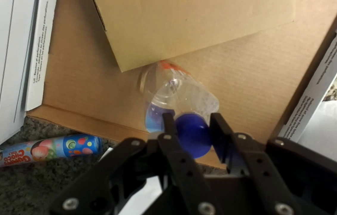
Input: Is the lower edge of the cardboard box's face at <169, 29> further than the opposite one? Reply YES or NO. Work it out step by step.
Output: Normal (right, down, forward): (0.04, 0.50, -0.87)
Result: YES
